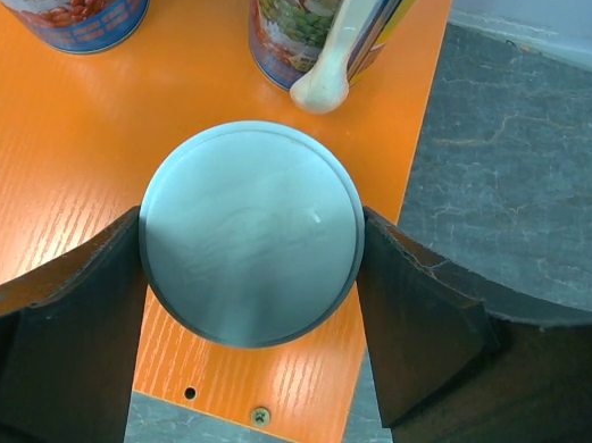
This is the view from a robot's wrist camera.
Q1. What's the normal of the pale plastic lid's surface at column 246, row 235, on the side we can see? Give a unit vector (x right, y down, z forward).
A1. [0.11, 0.15, -0.98]

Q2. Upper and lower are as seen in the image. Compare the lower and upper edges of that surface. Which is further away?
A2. lower

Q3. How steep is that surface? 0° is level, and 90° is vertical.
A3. 13°

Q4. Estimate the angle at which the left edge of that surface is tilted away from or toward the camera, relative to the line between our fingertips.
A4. toward by 1°

